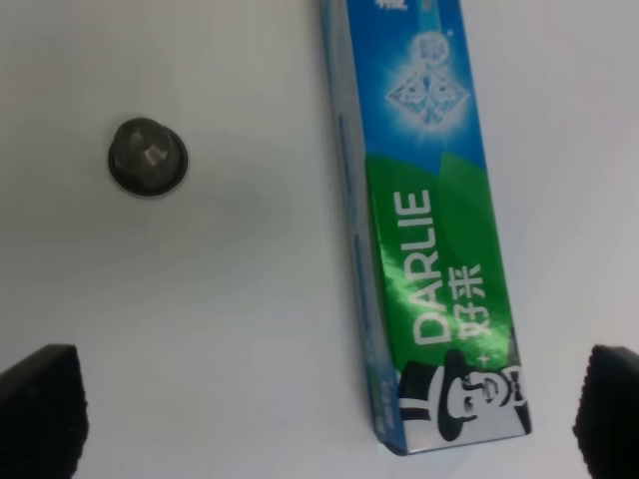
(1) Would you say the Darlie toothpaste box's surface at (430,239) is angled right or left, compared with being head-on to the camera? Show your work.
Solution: Normal (right, down, forward): (0.16, -0.18, -0.97)
Result: right
